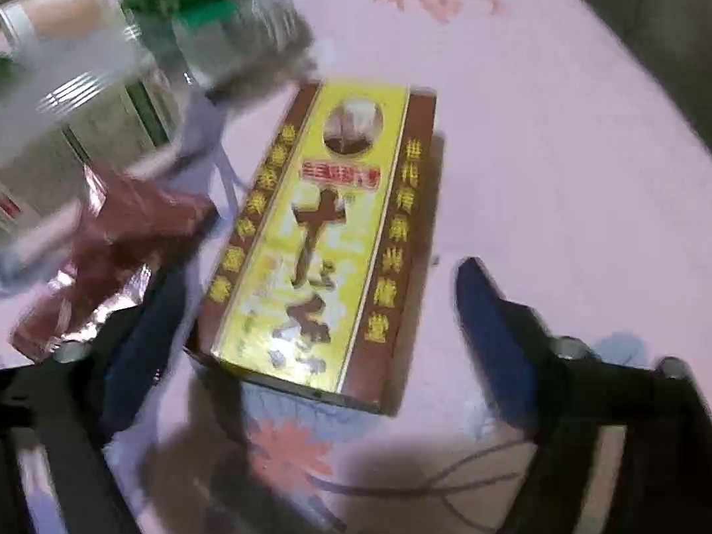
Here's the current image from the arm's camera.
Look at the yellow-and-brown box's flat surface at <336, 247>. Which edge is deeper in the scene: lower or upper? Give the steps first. Normal (right, down, forward): (-0.02, -0.43, -0.90)
Result: upper
